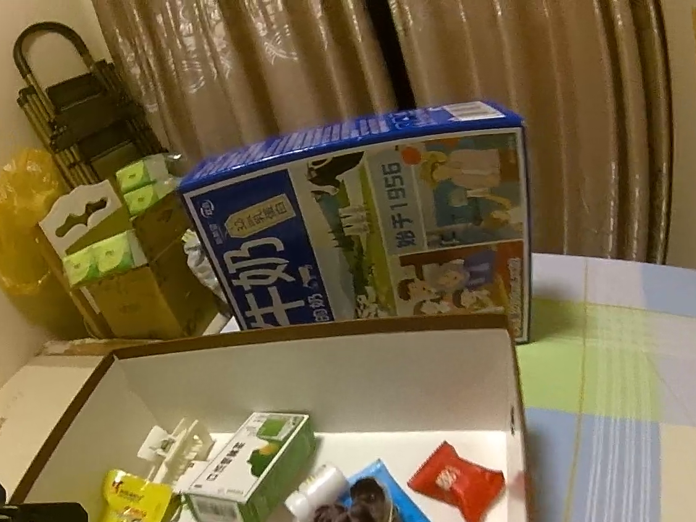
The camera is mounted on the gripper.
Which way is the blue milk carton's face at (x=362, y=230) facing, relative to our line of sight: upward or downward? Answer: down
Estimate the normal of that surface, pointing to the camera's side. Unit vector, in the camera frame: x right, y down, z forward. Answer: x=-0.01, y=0.46, z=-0.89
